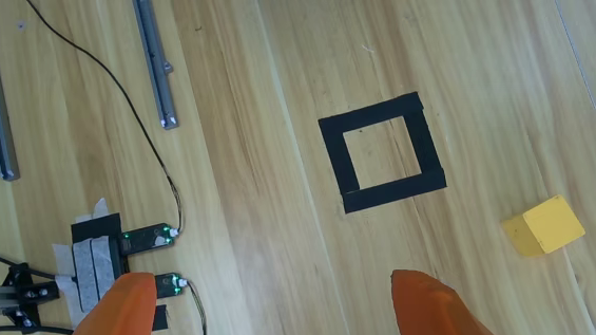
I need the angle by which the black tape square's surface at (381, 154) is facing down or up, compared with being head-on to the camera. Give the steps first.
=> Normal (right, down, forward): x=-0.02, y=-0.30, z=-0.96
Result: 19 degrees up
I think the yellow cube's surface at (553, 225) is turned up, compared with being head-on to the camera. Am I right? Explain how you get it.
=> Normal (right, down, forward): x=-0.02, y=-0.32, z=-0.95
Result: Yes
